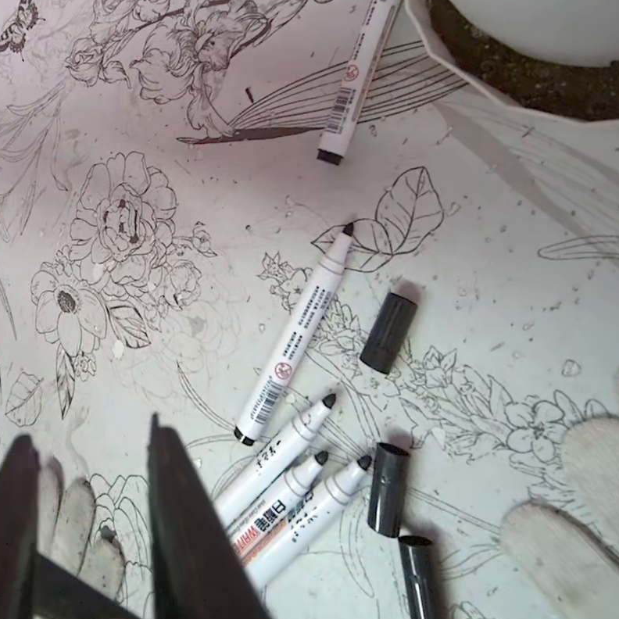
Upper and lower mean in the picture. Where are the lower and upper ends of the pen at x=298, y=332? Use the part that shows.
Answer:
x=243, y=442 and x=352, y=224
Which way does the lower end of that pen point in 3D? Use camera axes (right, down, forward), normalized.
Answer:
[-0.47, 0.86, 0.21]
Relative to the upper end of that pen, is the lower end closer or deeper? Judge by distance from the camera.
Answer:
deeper
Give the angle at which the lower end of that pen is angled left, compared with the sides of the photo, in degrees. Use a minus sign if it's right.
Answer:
27
